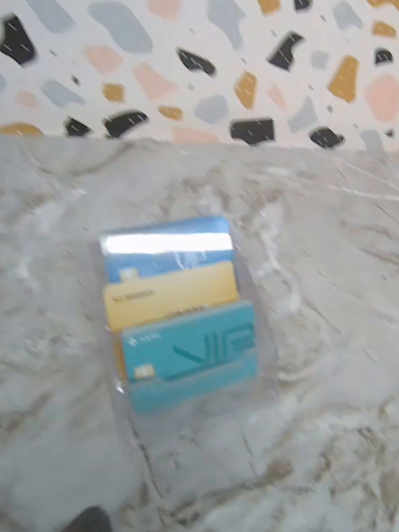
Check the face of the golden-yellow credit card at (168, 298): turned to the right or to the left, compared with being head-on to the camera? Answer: right
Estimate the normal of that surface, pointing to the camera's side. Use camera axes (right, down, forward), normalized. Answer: x=0.24, y=-0.17, z=-0.96
